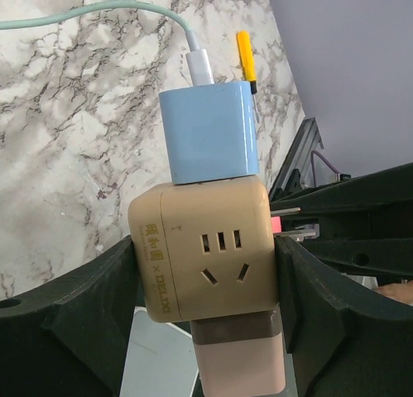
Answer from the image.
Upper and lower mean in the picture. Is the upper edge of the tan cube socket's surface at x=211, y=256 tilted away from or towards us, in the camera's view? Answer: towards
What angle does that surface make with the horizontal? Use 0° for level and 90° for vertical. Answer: 58 deg
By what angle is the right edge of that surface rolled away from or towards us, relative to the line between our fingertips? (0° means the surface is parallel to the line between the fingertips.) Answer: 1 deg away
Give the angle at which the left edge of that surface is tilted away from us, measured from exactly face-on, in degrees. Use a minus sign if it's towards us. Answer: 2
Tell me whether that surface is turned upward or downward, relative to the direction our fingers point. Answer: up
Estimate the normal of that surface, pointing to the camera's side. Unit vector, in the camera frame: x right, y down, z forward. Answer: (-0.04, 0.16, -0.99)
